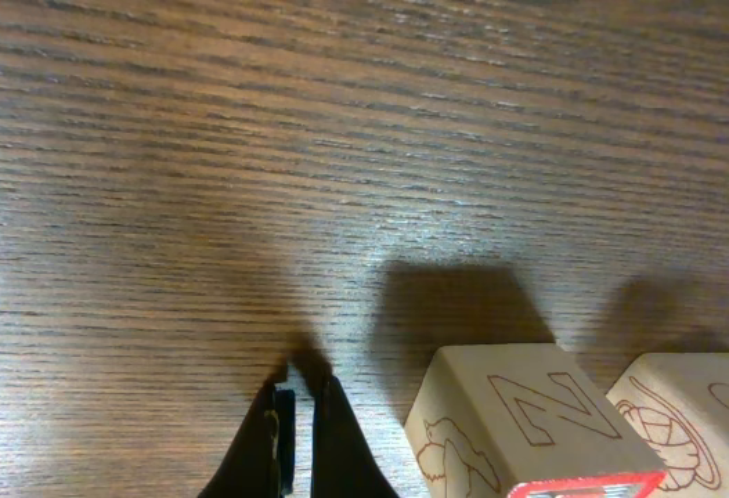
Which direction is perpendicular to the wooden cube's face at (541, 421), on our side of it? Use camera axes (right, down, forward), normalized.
[0.16, -0.84, -0.52]
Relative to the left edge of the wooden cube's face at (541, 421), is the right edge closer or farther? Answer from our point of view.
farther
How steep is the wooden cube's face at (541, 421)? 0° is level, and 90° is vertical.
89 degrees
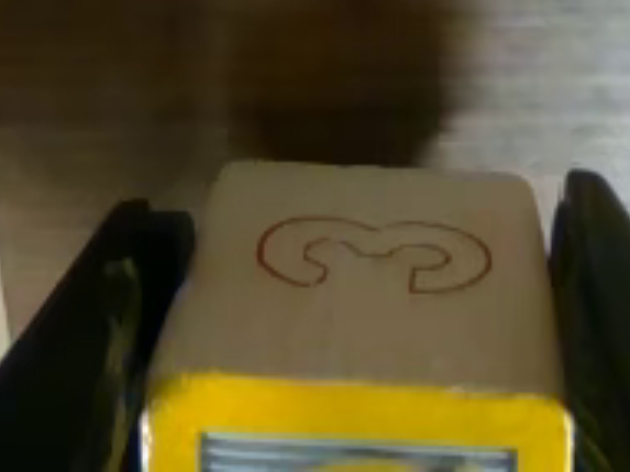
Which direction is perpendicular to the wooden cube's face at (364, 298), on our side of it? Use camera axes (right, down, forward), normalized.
[-0.01, -0.78, -0.62]
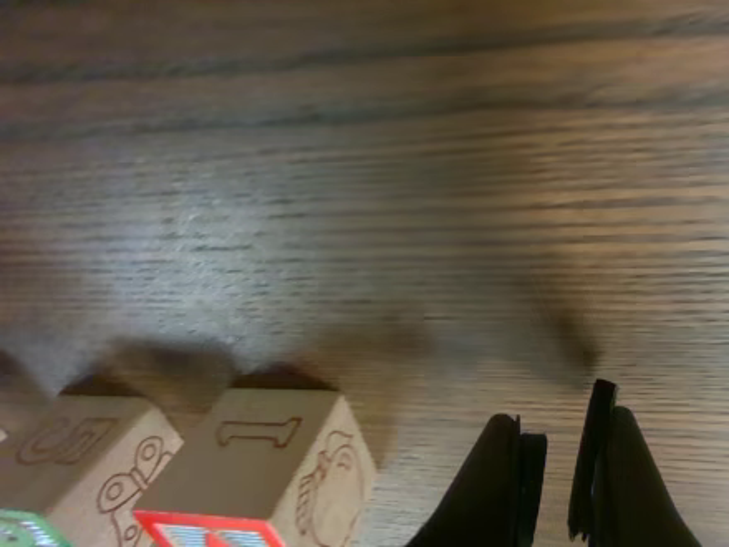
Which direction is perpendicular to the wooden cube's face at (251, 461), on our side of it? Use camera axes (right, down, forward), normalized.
[-0.28, -0.82, -0.50]
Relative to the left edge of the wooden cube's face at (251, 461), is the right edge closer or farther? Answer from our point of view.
closer
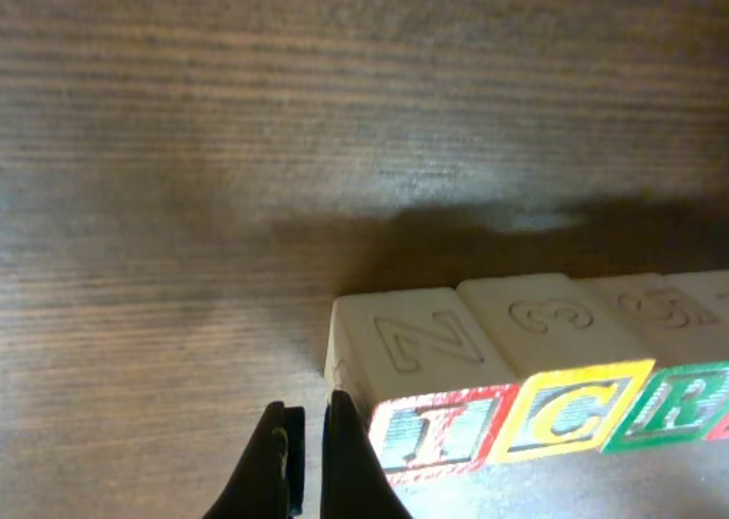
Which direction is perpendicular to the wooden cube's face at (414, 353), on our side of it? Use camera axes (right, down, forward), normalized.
[0.10, -0.78, -0.61]
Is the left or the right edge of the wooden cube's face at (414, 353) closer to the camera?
left
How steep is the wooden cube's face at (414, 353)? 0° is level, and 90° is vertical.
86 degrees
